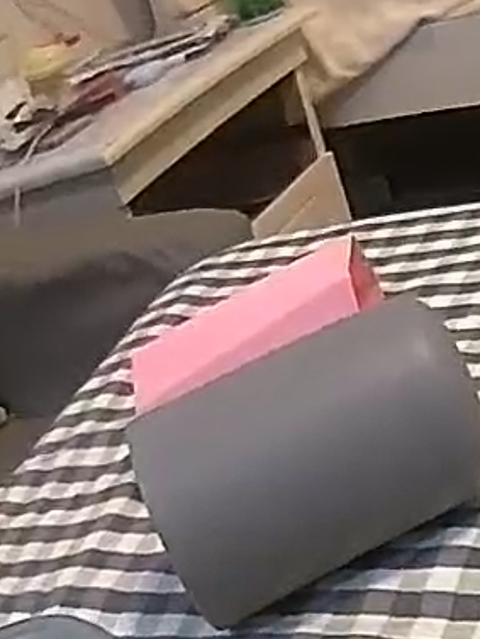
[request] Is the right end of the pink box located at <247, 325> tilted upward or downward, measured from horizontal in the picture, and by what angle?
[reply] 28 degrees up
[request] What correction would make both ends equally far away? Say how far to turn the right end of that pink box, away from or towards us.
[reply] Turn it 20 degrees away from us
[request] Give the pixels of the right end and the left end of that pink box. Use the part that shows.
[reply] <370, 263> and <127, 392>
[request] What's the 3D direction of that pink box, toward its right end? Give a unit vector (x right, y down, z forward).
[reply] [0.85, -0.41, -0.33]
